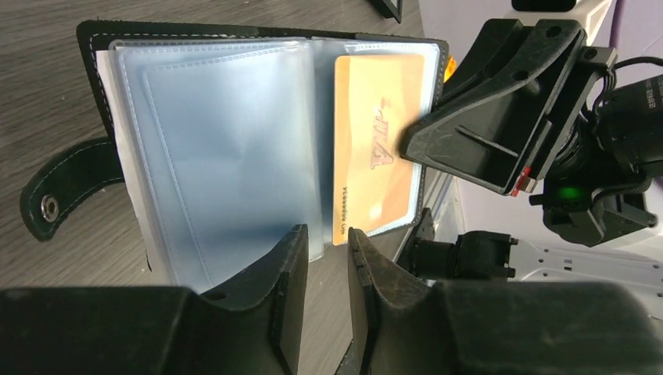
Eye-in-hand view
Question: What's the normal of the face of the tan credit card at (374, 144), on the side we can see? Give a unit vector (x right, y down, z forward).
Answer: x=0.58, y=0.33, z=-0.74

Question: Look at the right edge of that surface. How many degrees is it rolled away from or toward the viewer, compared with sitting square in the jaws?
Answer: Away by 35 deg.

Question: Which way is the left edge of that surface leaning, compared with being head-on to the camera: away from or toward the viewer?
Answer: Toward.

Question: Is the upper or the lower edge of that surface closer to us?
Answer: Upper.

